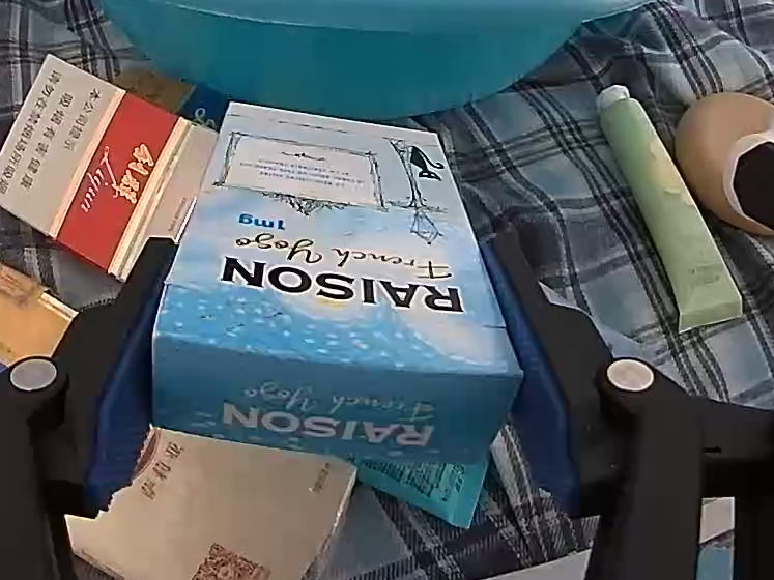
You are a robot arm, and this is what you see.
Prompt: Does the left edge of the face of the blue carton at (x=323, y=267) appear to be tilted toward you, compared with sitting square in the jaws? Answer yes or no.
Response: yes

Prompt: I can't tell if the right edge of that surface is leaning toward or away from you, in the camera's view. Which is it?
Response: away

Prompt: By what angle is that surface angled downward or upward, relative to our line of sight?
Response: 52 deg up

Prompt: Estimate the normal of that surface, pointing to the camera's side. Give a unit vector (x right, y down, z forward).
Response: x=0.21, y=-0.76, z=-0.61

